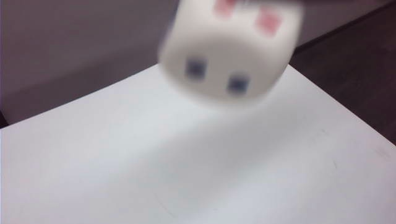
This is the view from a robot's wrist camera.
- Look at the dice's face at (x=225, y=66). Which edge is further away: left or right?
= Left
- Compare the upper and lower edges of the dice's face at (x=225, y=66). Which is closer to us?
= Upper
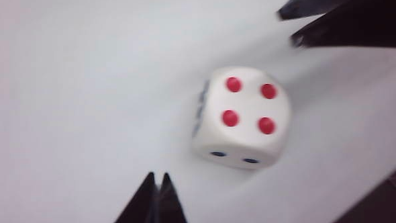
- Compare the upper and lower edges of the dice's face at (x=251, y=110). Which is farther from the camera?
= Upper
